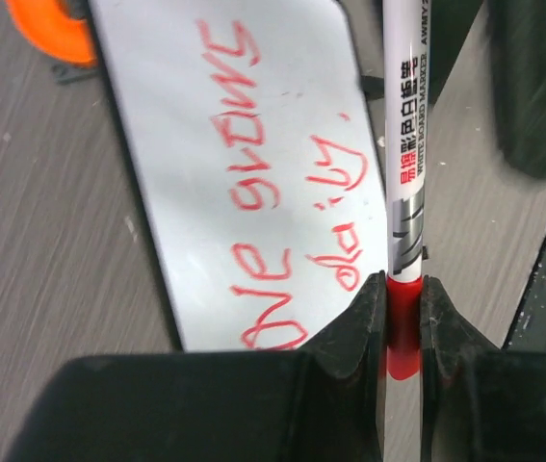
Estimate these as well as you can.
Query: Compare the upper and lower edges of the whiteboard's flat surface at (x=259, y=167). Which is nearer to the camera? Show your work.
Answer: Normal (right, down, forward): (0.61, -0.12, -0.78)
Result: Lower.
